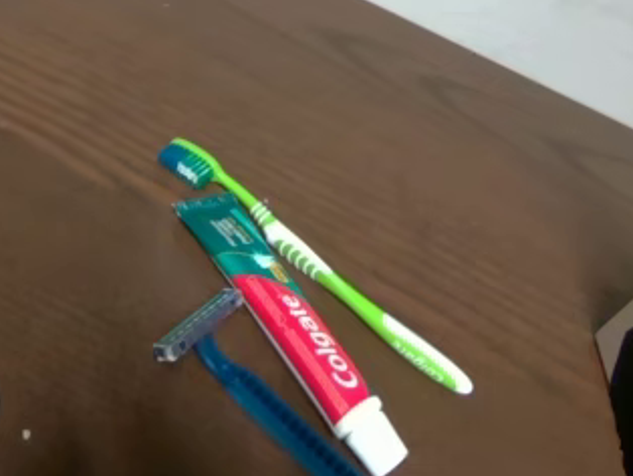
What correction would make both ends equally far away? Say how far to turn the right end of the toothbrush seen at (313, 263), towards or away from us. turn it away from us by 10 degrees
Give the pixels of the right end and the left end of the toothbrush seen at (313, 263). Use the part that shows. (467, 396) and (171, 140)
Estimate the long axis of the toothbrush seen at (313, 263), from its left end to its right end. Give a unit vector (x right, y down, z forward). [0.75, 0.63, -0.18]
